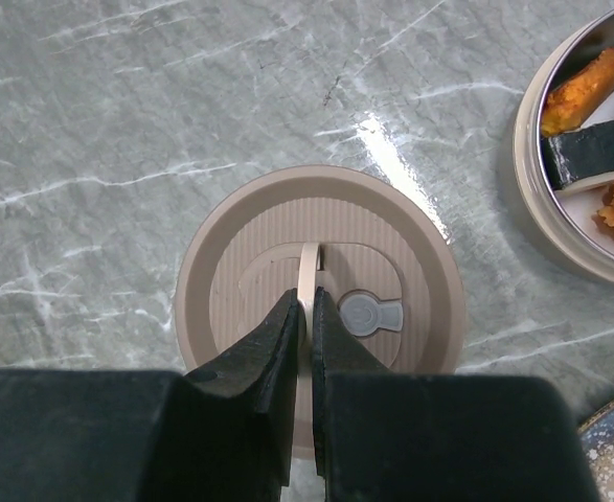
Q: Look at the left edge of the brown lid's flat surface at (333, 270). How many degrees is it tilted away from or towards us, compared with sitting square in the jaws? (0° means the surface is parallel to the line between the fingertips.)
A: Away by 4 degrees
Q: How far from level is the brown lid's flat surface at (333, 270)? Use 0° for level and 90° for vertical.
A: 6 degrees
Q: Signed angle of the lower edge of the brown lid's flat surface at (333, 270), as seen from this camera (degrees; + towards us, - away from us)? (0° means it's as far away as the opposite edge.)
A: 2
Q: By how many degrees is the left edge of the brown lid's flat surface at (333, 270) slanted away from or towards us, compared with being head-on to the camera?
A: Away by 3 degrees
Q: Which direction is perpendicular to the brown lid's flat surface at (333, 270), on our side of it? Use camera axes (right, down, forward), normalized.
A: x=-0.12, y=-0.07, z=-0.99
